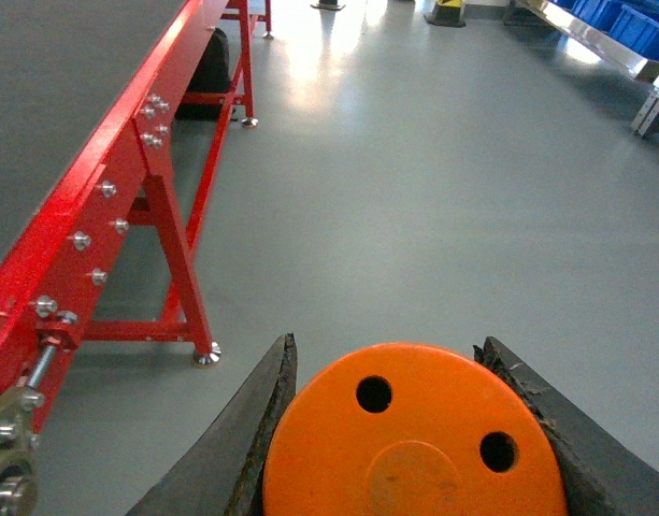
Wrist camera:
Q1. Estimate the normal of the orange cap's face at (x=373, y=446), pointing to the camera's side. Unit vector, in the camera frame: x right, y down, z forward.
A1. (-0.08, -0.41, -0.91)

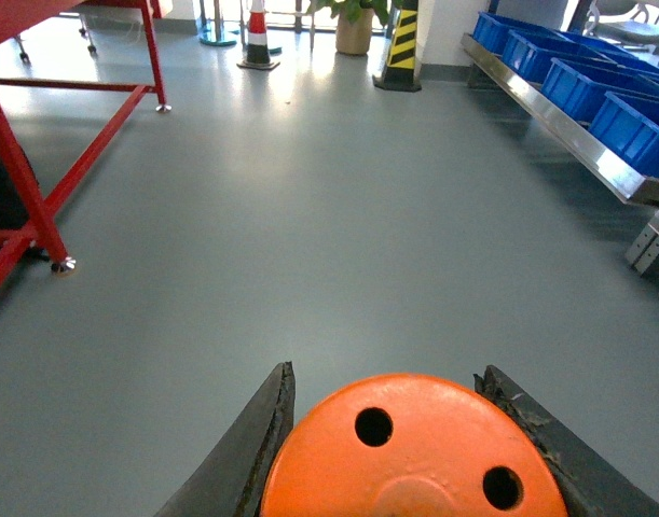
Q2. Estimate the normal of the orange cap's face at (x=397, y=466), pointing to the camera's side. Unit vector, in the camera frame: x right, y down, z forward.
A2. (-0.04, -0.63, -0.78)

